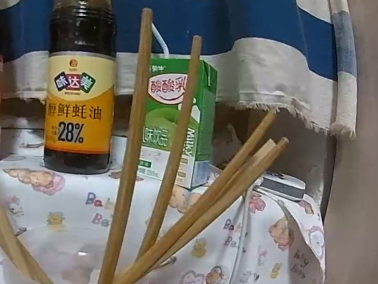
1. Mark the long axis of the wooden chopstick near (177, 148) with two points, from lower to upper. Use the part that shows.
(142, 259) and (198, 35)
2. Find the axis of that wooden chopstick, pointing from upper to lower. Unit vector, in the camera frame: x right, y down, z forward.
(-0.27, 0.96, 0.11)
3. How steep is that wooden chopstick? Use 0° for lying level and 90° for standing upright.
80°
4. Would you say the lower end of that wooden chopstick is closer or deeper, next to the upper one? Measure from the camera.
deeper
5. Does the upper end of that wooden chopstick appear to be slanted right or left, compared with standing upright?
right
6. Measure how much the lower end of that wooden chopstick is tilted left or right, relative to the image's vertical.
14° left
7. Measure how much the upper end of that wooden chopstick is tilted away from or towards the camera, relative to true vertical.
6° towards
